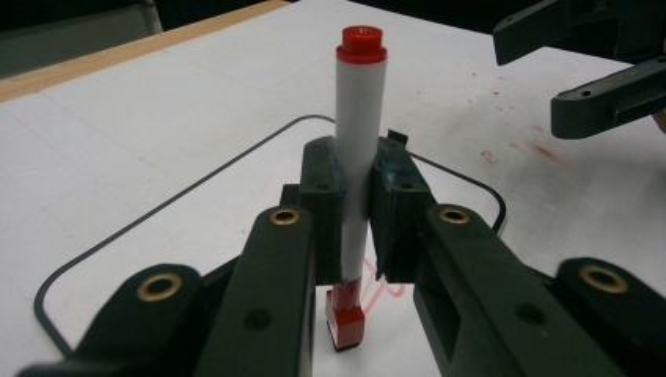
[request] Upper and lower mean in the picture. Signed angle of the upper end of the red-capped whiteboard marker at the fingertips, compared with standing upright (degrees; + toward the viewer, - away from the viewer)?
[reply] -15
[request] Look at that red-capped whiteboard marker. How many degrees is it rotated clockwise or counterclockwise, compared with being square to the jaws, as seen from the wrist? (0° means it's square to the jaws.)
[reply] 2° CW
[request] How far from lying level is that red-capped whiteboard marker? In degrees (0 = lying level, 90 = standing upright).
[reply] 75°
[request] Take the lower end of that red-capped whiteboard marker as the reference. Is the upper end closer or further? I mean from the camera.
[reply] closer
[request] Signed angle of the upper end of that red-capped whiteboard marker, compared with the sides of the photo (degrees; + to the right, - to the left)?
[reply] 4
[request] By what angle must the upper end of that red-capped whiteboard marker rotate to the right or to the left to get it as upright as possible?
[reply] turn it 2° right
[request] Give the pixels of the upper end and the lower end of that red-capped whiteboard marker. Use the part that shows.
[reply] 365,25 and 344,350
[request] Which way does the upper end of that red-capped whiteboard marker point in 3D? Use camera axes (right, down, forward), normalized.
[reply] (0.03, -0.88, -0.47)
